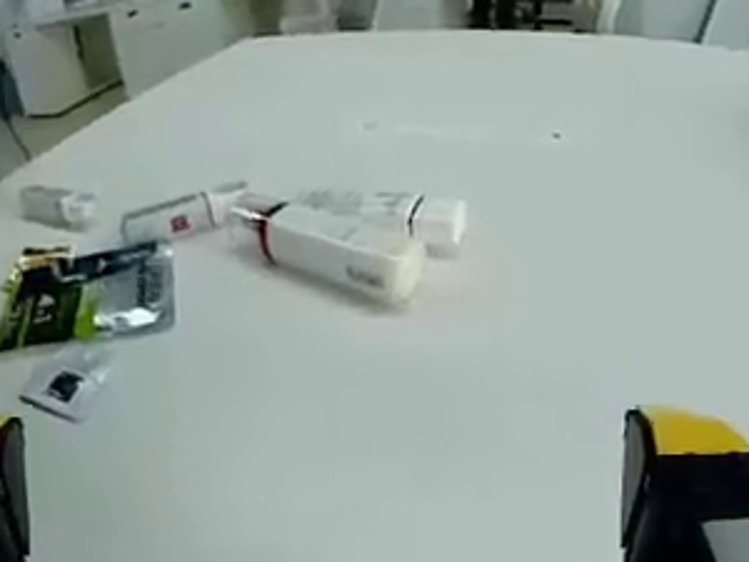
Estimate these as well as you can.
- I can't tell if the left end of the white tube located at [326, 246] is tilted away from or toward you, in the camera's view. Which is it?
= Away
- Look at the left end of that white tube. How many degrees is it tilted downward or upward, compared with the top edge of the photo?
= 22 degrees up
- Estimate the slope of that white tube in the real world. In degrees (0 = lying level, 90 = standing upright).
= 2 degrees
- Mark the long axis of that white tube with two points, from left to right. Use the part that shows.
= [233, 209] and [418, 282]
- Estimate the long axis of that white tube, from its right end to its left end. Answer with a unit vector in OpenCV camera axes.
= (-0.82, -0.34, 0.46)
